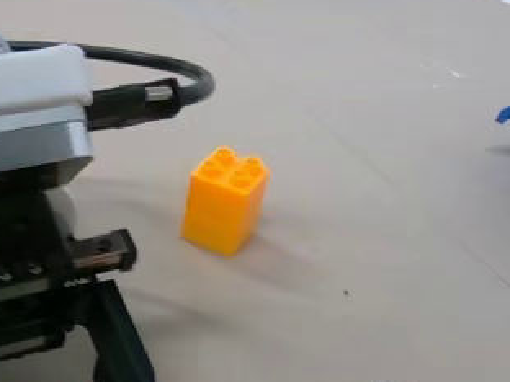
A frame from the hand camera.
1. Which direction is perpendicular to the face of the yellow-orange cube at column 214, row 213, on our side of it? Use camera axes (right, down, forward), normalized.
(-0.28, 0.41, -0.87)
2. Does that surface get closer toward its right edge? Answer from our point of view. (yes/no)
yes
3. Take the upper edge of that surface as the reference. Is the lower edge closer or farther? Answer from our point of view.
farther
